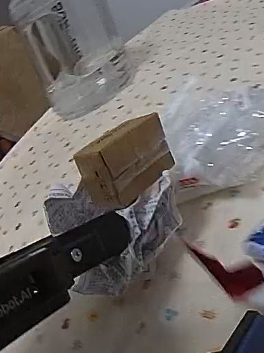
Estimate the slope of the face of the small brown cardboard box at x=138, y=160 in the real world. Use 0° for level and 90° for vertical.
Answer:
85°
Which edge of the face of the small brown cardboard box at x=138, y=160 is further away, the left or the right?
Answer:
The right edge
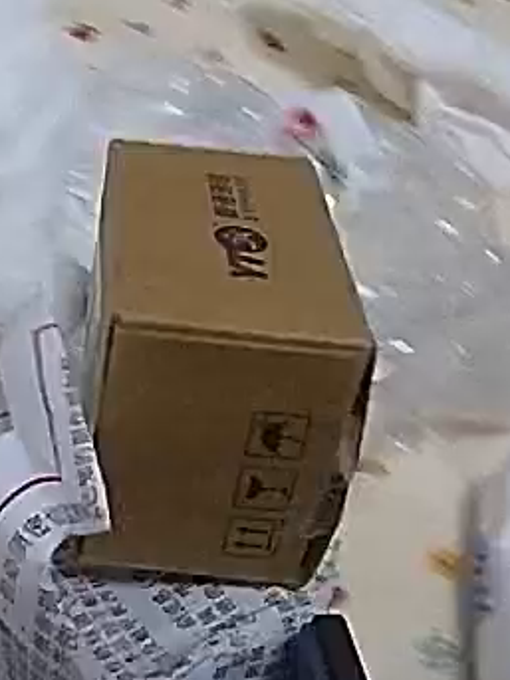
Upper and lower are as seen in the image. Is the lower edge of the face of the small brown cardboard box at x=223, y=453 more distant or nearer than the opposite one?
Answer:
More distant
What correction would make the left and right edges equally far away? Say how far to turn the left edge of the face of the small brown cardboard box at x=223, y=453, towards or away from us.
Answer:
Turn it away from us by 5°
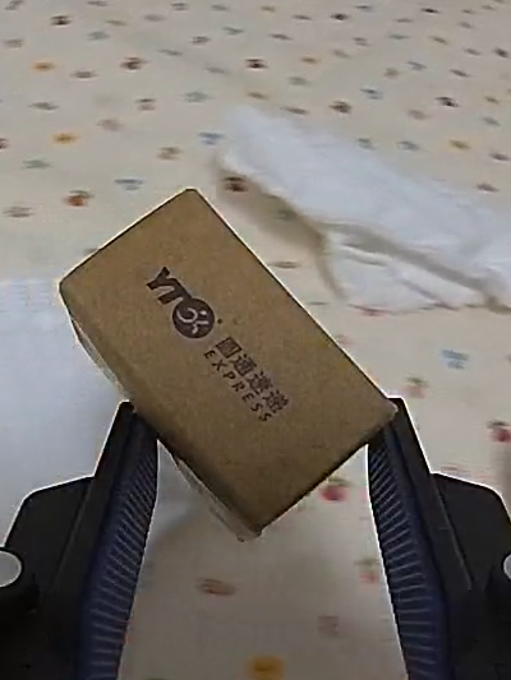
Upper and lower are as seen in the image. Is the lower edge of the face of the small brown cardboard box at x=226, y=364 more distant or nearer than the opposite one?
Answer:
Nearer
